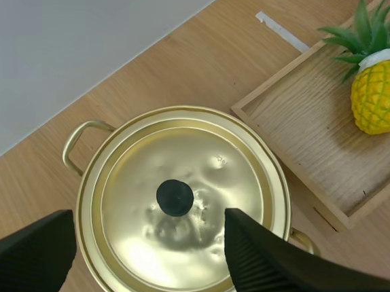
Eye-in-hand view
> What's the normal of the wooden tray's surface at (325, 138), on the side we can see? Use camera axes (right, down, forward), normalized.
[-0.07, -0.33, -0.94]
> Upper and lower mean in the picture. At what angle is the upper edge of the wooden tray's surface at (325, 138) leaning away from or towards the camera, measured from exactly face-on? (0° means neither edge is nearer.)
Away by 22°
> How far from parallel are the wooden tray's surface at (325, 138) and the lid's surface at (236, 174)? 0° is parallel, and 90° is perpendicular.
1°
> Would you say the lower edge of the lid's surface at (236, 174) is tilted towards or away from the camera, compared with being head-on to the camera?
Towards
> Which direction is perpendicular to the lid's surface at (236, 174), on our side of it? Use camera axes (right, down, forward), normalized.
[-0.09, -0.34, -0.94]
